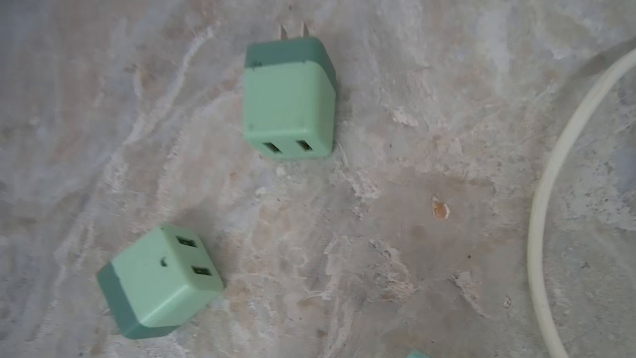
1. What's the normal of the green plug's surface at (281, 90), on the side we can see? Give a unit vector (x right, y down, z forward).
(-0.41, -0.29, -0.87)
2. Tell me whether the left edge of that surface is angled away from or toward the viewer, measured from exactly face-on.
Away.
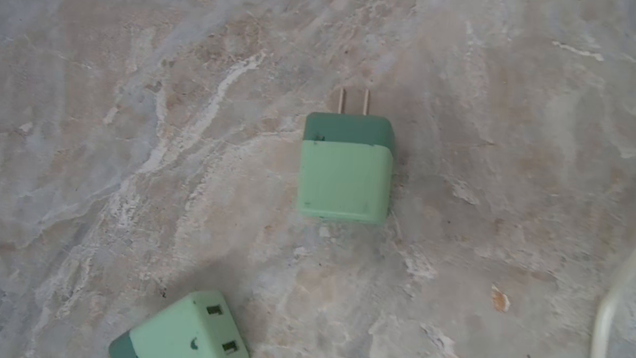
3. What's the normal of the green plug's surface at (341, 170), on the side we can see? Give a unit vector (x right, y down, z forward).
(-0.32, -0.16, -0.93)
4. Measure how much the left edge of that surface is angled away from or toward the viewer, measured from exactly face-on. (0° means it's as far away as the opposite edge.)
Away by 16 degrees.
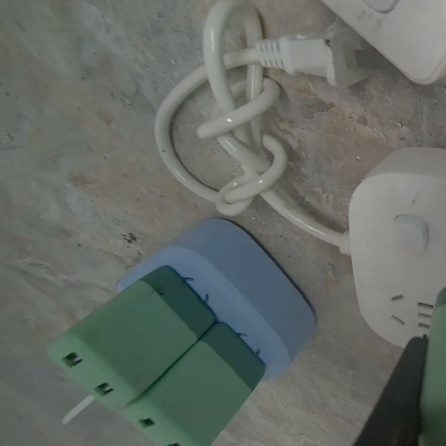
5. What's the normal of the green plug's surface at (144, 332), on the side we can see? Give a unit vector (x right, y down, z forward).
(0.43, -0.33, -0.84)
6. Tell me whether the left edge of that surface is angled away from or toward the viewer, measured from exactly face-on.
Toward.
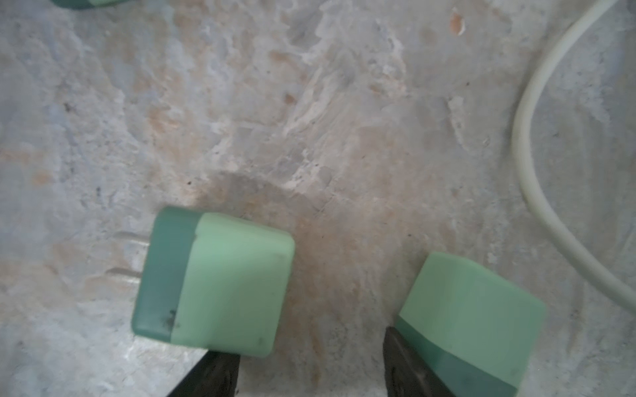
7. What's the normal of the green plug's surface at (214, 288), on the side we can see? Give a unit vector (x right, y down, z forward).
(0.14, -0.07, -0.99)
